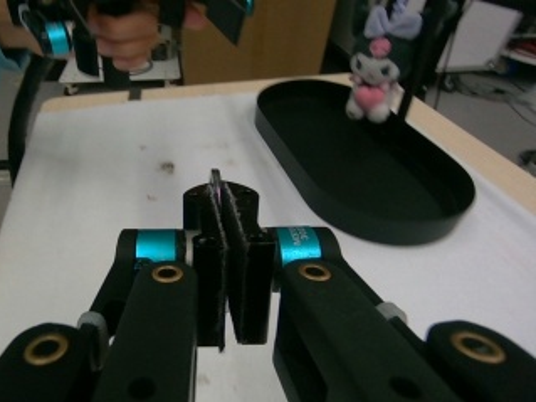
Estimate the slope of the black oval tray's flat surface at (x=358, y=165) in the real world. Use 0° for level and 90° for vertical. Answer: 1°
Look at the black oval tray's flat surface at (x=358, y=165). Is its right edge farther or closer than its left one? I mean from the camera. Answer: farther
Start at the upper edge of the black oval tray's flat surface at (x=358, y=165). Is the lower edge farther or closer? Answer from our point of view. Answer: closer
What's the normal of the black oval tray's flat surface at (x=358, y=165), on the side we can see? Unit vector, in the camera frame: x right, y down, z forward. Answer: [0.11, -0.75, -0.65]
